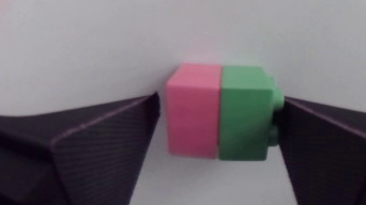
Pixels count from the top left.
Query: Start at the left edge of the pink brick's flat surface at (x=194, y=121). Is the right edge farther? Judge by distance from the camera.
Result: no
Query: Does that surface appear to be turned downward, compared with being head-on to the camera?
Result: yes
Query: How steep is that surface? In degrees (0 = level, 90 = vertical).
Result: 0 deg
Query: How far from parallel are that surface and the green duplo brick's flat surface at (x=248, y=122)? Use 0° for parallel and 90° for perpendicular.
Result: 1 deg
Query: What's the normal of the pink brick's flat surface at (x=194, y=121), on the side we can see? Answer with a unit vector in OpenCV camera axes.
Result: x=-0.19, y=0.37, z=-0.91
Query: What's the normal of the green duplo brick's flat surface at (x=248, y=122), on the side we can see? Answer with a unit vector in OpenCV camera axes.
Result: x=-0.18, y=0.36, z=-0.91
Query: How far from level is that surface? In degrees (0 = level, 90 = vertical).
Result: 1 deg
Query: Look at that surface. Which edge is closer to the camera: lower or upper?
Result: the upper edge
